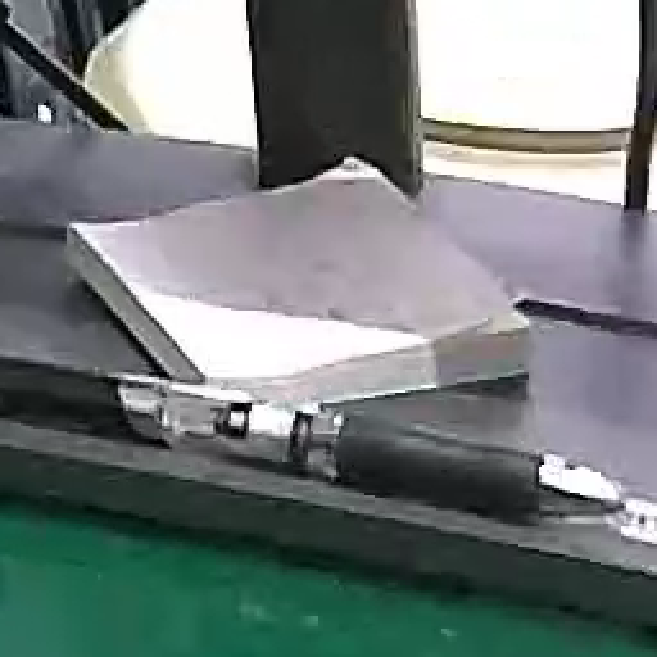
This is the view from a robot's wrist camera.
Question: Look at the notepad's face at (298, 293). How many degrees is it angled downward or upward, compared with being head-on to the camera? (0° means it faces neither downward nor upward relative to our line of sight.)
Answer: Upward by 64 deg

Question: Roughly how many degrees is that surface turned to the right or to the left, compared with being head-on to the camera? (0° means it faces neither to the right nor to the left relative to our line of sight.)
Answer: To the right by 4 deg

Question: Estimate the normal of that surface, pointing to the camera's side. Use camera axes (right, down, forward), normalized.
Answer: [0.05, -0.89, -0.45]

